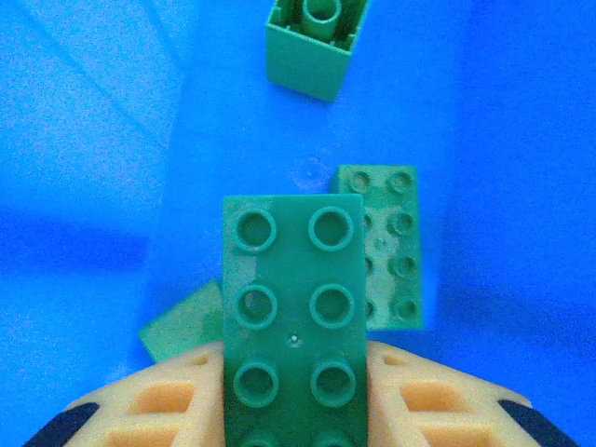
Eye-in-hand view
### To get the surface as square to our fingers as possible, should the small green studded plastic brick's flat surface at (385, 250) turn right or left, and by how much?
Turn it left by 5°.

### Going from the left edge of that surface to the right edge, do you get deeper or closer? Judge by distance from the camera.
Deeper.

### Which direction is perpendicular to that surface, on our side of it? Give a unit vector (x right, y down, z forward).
(0.08, -0.12, -0.99)

